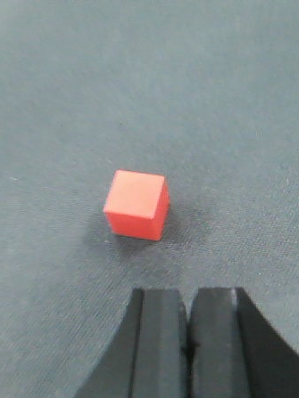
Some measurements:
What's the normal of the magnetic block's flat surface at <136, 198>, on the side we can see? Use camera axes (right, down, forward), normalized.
(-0.12, -0.42, -0.90)

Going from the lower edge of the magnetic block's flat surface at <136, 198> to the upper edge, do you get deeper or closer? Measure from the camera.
Deeper

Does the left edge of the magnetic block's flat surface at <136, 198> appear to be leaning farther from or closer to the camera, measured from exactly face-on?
Farther

